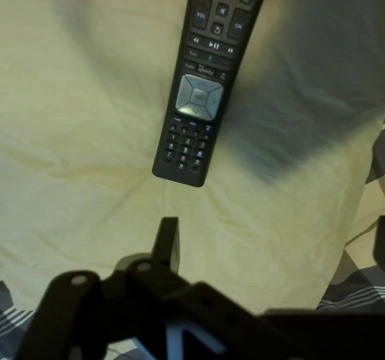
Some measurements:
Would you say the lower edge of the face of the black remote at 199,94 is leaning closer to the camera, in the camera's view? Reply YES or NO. NO
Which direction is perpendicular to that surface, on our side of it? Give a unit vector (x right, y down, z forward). x=-0.09, y=0.61, z=-0.79
